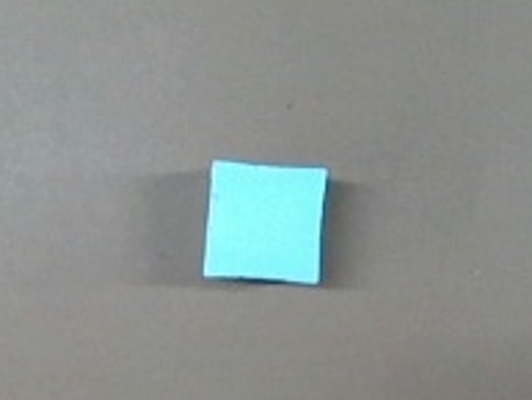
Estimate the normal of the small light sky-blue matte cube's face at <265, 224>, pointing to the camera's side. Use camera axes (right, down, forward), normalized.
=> x=0.04, y=-0.05, z=-1.00
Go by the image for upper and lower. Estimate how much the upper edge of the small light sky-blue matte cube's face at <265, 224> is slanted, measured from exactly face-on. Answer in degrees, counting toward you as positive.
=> -2
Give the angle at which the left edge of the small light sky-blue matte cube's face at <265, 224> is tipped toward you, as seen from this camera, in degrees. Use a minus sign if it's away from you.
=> 2
